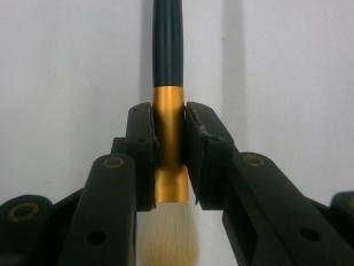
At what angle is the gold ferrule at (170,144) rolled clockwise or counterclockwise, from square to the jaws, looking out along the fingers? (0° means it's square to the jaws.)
CCW by 2°
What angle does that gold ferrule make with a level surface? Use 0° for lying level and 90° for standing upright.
1°
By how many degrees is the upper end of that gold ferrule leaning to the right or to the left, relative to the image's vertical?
left by 2°
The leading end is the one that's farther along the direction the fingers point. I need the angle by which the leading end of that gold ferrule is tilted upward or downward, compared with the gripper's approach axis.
up by 70°
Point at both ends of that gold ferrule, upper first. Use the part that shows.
(168,87) and (172,202)
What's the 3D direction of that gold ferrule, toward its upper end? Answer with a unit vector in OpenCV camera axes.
x=-0.03, y=-1.00, z=0.03
